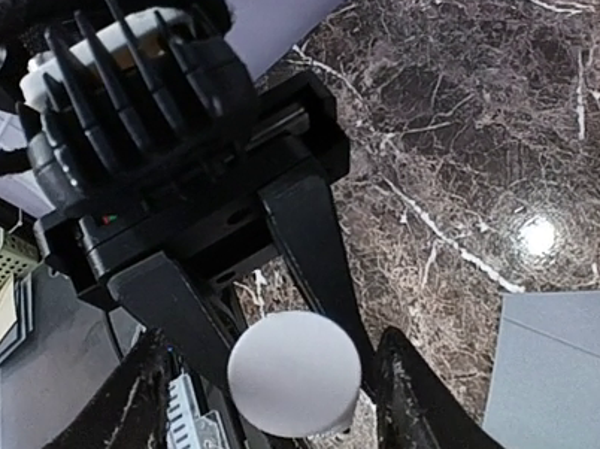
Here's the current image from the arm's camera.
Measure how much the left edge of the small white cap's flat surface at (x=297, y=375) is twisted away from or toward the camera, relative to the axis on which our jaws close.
away by 8°
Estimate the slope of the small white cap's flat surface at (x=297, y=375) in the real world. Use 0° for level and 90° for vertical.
32°
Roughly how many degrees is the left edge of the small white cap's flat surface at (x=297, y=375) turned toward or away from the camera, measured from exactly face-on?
away by 5°
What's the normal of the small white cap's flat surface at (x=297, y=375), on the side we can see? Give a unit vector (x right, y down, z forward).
[-0.09, -0.24, -0.97]
